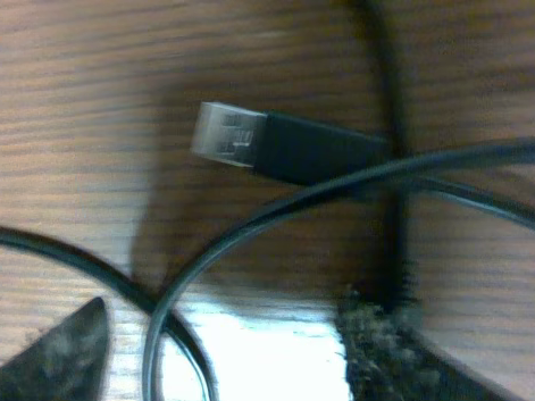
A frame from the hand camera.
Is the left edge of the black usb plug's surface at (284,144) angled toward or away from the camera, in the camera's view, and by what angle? 4 deg away
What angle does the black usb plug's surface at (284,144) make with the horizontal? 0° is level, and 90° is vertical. 3 deg
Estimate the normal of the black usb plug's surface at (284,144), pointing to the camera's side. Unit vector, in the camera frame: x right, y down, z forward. [-0.11, 0.18, -0.98]
